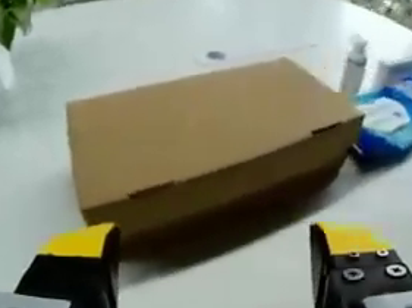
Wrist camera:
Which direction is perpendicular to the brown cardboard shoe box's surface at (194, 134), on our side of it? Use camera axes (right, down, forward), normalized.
(0.00, -0.72, -0.69)
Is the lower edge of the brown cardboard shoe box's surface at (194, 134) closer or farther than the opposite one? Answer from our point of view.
Closer
